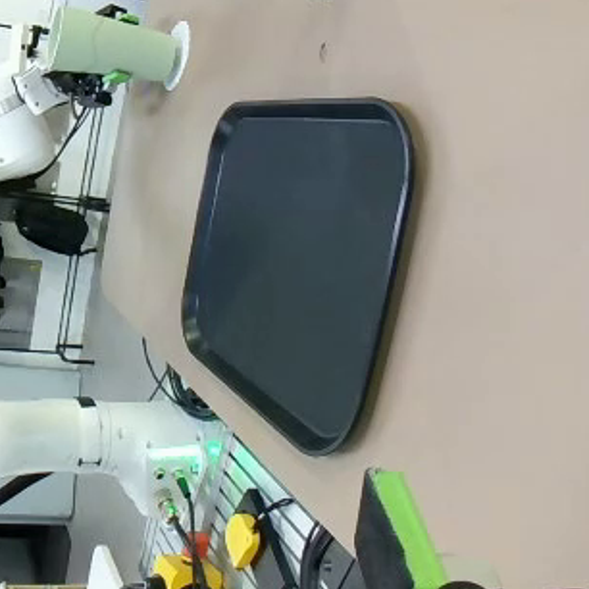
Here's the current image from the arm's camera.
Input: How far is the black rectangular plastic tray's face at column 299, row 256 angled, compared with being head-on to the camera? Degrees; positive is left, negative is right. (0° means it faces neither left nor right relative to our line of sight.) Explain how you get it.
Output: Normal (right, down, forward): (-0.85, -0.09, -0.51)
Result: 59
